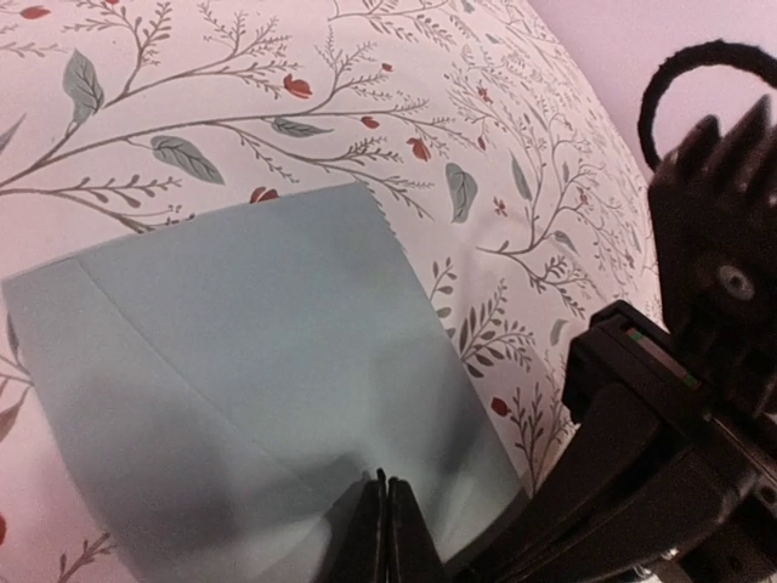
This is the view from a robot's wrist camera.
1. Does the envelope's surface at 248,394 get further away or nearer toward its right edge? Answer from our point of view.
further away
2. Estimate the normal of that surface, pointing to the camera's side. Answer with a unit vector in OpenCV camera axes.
(0.59, -0.32, -0.74)
